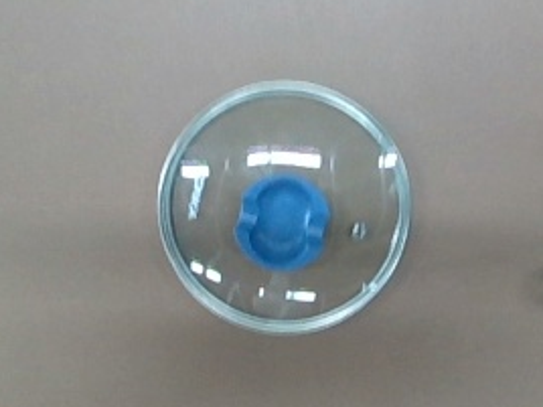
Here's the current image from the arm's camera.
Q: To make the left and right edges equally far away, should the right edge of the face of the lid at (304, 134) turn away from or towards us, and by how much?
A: Turn it away from us by 1 degree
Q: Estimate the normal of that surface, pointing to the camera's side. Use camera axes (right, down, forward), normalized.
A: x=-0.05, y=0.21, z=-0.98
